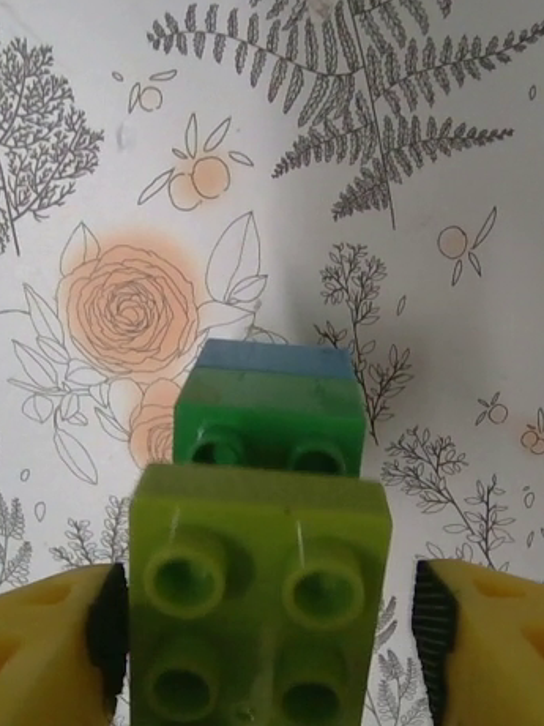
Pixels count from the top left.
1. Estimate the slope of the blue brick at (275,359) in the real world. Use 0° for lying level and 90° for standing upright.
2 degrees
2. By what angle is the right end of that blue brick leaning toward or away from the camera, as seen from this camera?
Away by 1 degree
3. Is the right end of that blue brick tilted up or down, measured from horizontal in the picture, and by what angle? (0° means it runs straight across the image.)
Down by 4 degrees
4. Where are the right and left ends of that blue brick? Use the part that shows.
(354,364) and (196,354)
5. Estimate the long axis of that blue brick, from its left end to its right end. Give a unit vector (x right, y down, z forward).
x=1.00, y=0.06, z=0.02
